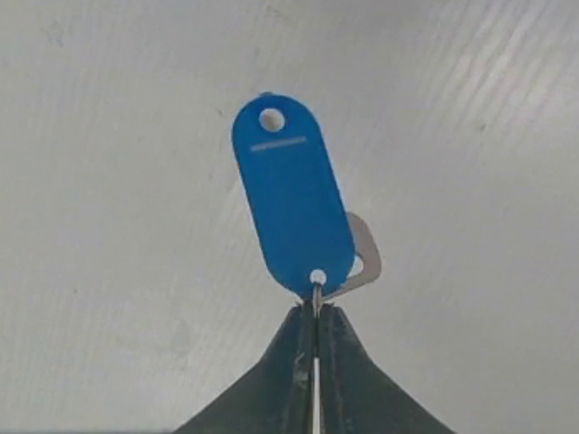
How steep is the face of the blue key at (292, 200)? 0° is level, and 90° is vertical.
24°
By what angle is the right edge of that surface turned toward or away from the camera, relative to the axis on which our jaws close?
2° away
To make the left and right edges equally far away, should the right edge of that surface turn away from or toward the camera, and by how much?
Turn it 1° away from the camera
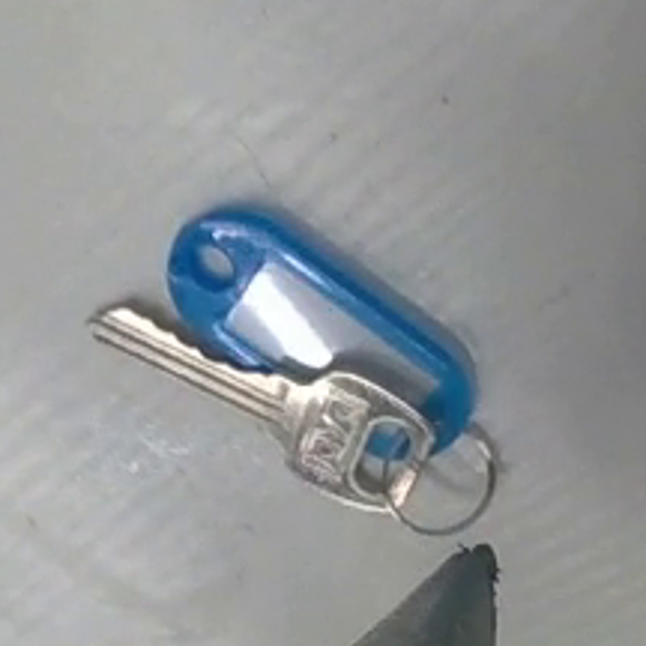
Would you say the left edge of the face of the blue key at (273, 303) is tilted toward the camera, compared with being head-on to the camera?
No
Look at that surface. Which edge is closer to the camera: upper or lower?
Upper
